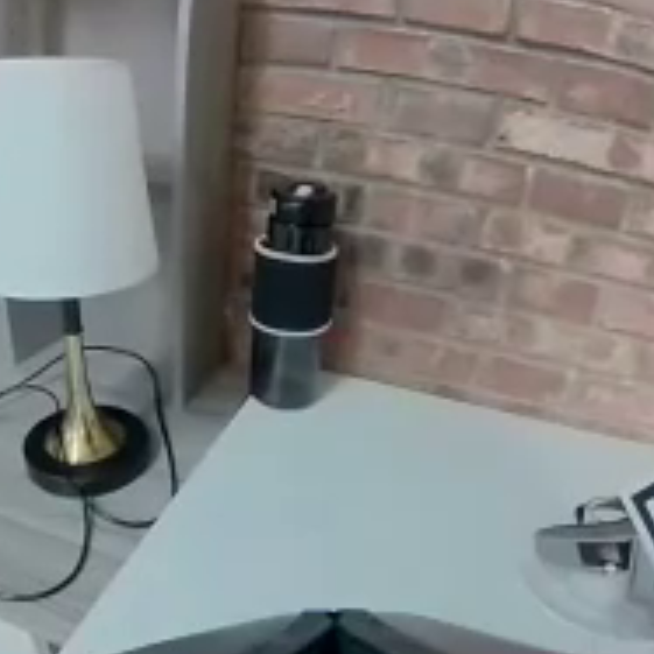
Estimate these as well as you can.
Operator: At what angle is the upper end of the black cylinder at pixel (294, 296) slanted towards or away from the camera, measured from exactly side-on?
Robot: 20° towards.
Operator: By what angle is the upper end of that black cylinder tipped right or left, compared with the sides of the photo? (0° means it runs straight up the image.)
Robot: 8° right.
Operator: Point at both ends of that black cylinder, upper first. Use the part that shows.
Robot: (310, 183) and (278, 407)
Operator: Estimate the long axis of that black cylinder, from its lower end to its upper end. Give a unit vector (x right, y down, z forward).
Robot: [0.16, -0.92, -0.37]
